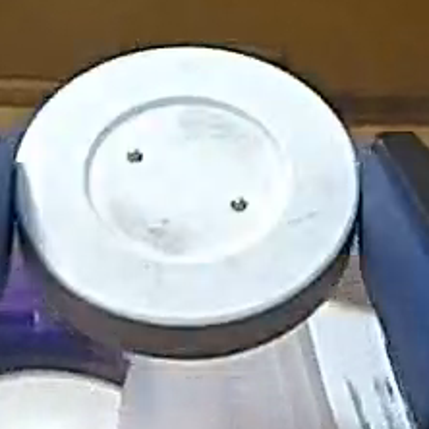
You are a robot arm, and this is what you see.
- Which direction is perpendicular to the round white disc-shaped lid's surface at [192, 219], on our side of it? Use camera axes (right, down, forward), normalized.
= (0.01, -0.60, -0.80)
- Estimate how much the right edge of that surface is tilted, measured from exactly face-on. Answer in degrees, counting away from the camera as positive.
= 0
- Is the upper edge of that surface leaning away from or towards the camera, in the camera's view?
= away
